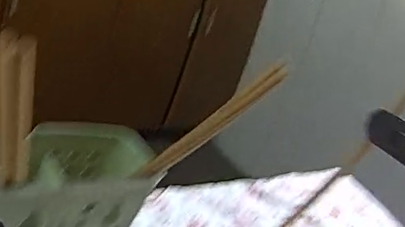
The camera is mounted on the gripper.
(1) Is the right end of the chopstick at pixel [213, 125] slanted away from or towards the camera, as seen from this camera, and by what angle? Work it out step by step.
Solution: Ends: right [286, 64]; left [137, 181]
Axis, left to right (right, down, forward): (0.78, -0.58, -0.24)
Result: 14 deg towards
